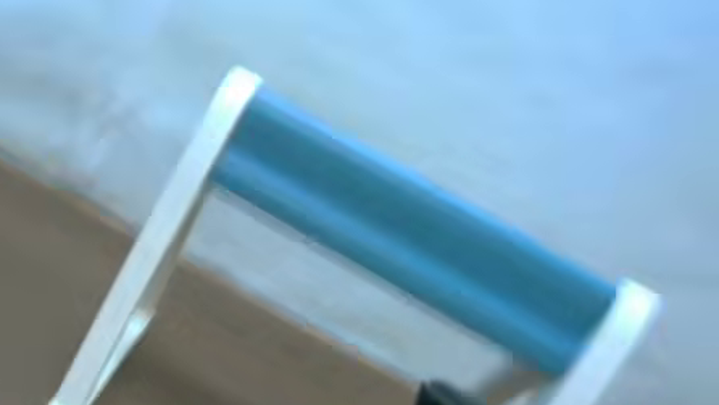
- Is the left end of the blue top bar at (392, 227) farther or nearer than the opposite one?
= Nearer.
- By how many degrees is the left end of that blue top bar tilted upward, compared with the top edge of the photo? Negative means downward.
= 30
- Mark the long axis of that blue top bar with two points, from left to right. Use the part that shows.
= (231, 135) and (590, 339)
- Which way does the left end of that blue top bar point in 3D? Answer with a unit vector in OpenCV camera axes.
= (-0.85, -0.51, -0.11)
